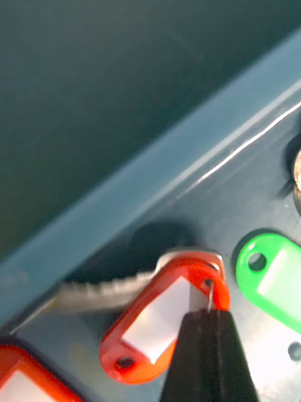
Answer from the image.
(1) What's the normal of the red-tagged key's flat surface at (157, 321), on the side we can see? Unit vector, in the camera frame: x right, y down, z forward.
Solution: x=-0.17, y=0.26, z=-0.95
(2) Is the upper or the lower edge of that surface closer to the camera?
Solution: upper
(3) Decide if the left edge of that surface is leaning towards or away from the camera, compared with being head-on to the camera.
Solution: away
